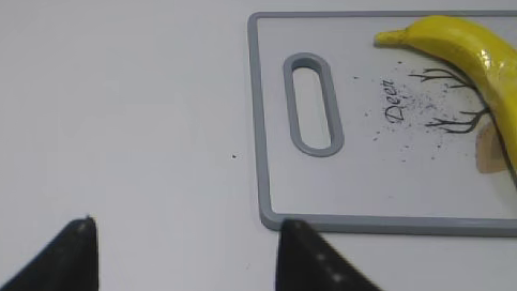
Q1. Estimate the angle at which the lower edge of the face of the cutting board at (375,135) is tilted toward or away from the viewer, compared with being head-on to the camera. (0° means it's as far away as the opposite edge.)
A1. 39° toward.

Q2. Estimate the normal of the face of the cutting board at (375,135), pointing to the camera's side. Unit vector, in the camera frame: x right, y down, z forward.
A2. [0.07, -0.59, -0.80]

